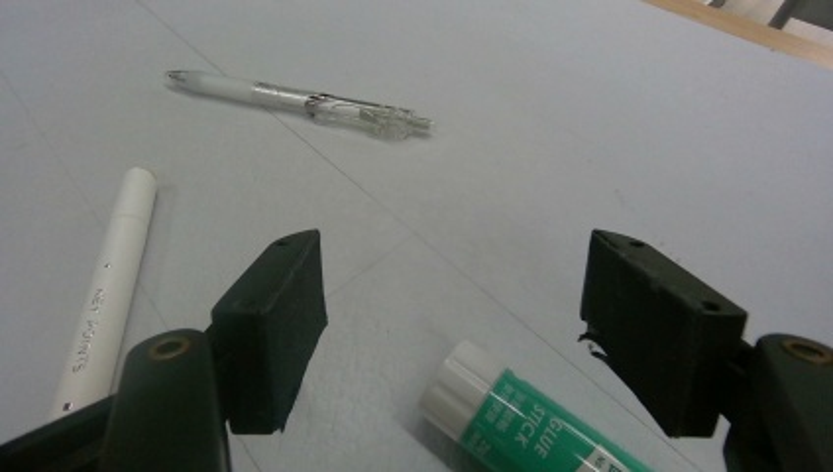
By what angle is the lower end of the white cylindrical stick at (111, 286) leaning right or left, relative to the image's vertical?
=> Left by 15 degrees.
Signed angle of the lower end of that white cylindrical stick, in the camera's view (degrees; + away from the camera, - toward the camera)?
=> -35
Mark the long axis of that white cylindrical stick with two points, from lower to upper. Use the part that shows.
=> (75, 417) and (143, 169)
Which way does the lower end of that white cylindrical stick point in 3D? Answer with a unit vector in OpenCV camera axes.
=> [0.21, 0.76, -0.61]
